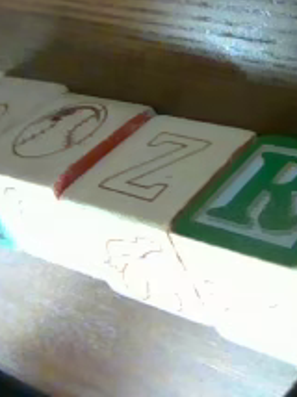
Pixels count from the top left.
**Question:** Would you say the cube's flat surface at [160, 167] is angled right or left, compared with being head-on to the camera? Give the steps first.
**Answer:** Normal (right, down, forward): x=-0.38, y=-0.72, z=-0.58
Result: left

